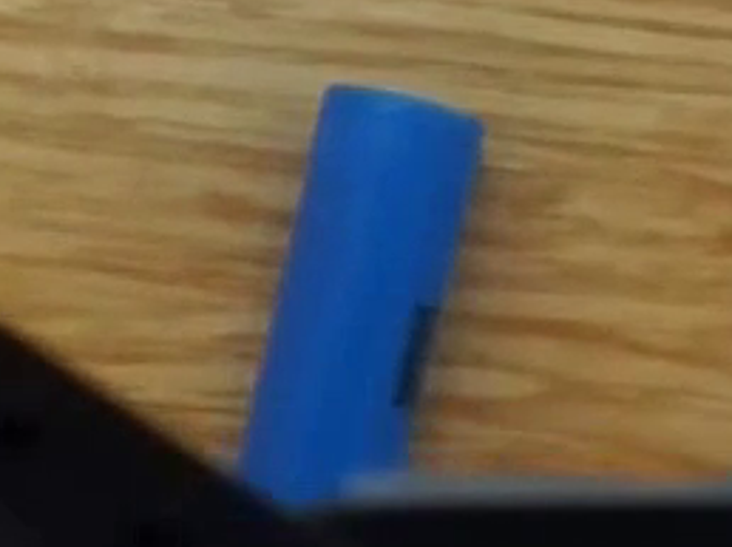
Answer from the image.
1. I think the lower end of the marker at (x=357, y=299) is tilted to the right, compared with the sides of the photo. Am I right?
No
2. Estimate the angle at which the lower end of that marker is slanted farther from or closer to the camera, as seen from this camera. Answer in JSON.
{"direction": "closer", "degrees": 1}
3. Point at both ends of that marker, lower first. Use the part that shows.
(x=296, y=510) and (x=415, y=95)
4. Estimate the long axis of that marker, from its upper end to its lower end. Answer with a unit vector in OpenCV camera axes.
x=-0.29, y=0.96, z=-0.03
